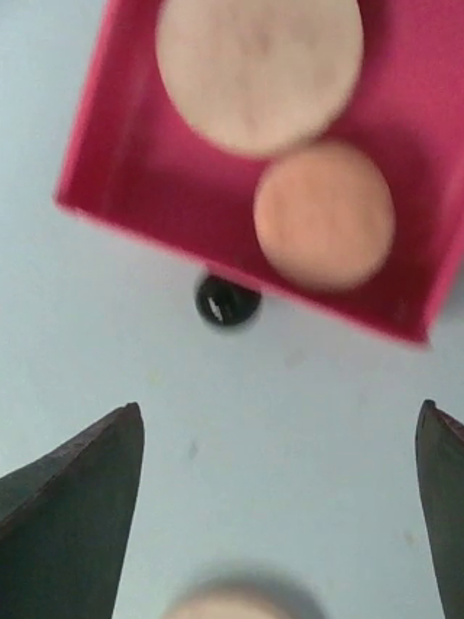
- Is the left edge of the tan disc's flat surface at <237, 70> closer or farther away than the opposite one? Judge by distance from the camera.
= Farther away
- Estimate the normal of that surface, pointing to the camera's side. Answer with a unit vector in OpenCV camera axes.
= [-0.27, 0.10, -0.96]
